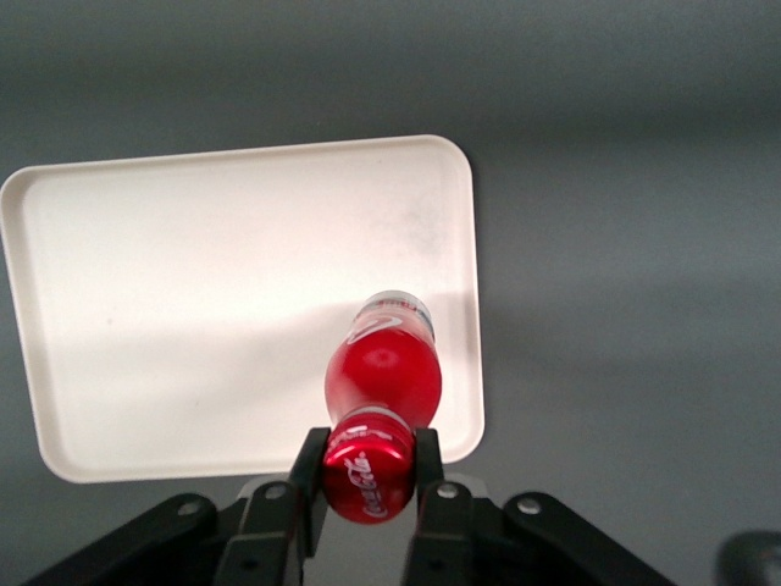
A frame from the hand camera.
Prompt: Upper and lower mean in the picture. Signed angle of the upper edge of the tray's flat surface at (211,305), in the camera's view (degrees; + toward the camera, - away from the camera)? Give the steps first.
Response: Normal (right, down, forward): x=-0.02, y=0.13, z=-0.99
Result: 9

